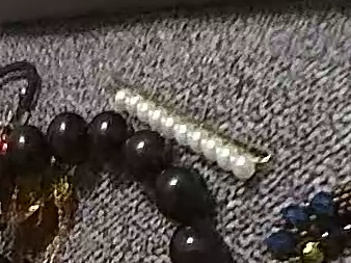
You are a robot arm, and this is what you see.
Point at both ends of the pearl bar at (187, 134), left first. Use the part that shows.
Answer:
(114, 91) and (263, 174)
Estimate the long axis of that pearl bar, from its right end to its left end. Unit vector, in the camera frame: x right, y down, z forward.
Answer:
[-0.64, -0.33, 0.70]
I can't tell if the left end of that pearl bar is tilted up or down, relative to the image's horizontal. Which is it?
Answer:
up
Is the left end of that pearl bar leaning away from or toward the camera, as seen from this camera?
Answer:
away
